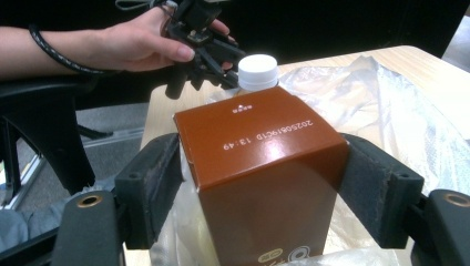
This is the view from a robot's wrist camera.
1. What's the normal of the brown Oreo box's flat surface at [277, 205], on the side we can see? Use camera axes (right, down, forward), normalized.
[0.35, 0.51, -0.79]
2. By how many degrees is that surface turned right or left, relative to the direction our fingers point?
Right by 21 deg
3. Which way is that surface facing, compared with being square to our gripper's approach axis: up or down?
Down
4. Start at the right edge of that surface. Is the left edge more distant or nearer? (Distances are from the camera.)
Nearer
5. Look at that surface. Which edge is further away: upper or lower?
Lower
